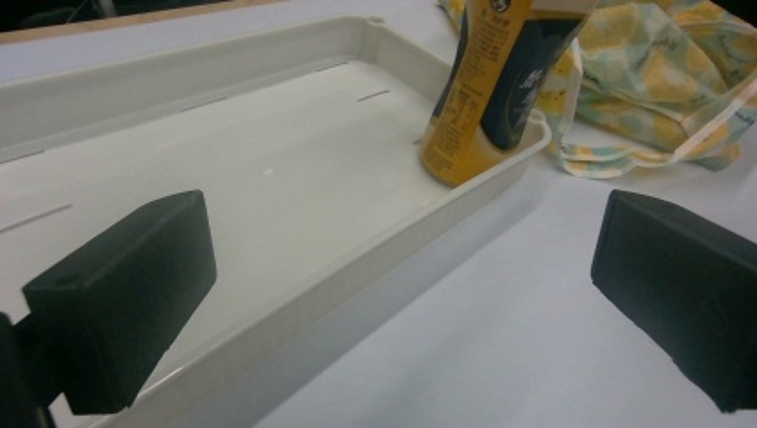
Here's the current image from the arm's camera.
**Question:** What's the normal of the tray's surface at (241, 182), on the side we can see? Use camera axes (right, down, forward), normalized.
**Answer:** [0.15, -0.66, -0.74]

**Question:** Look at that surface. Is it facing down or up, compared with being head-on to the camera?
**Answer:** up

